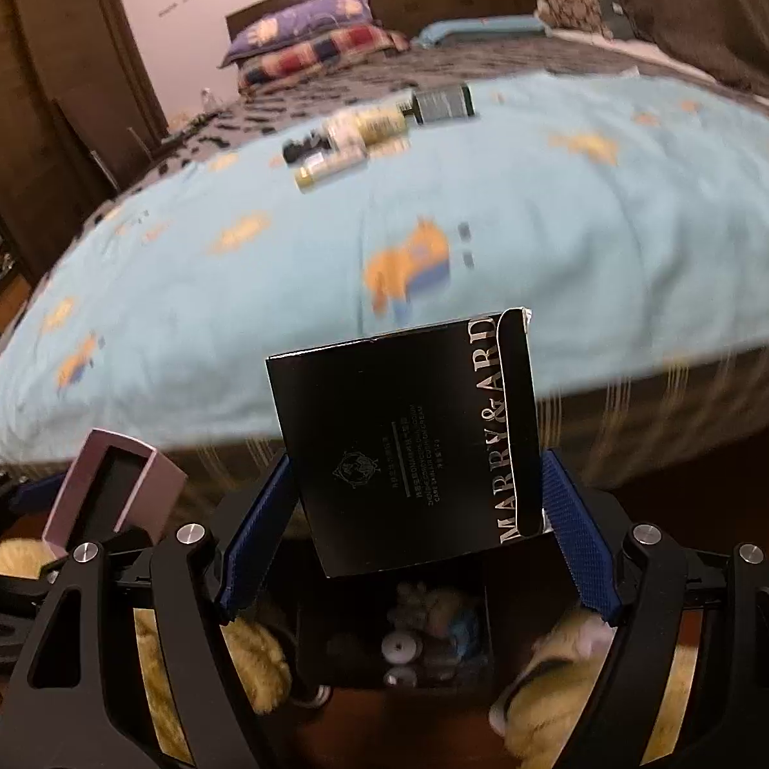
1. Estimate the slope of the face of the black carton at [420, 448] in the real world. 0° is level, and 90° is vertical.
45 degrees.
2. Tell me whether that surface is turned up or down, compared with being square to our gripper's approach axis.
Up.
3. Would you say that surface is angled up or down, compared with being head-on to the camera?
Down.
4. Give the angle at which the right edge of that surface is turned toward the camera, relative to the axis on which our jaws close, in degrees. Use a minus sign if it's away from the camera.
1
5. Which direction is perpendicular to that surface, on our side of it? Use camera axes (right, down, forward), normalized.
(-0.10, 0.11, -0.99)
